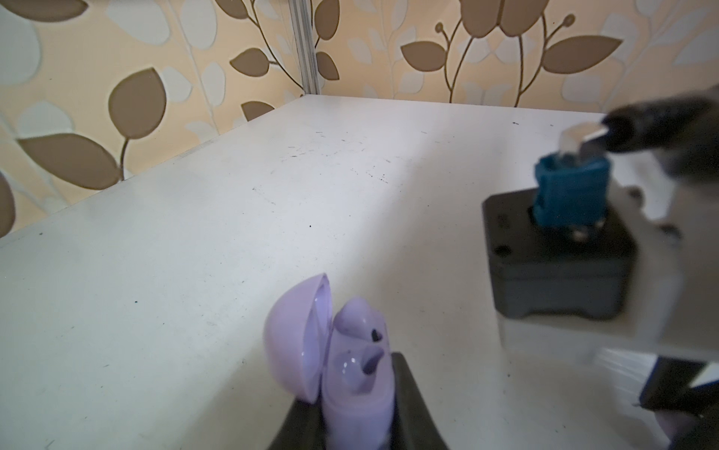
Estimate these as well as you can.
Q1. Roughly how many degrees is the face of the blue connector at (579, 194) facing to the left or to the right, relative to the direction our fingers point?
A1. to the left by 14°

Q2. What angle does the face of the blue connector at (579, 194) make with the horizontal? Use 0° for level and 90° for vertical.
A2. 89°

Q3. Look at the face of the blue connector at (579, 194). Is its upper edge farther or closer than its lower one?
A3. closer

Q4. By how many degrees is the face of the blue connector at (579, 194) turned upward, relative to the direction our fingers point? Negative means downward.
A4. -13

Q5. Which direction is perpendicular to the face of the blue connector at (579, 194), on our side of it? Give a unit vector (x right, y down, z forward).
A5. [-0.23, 0.62, -0.75]

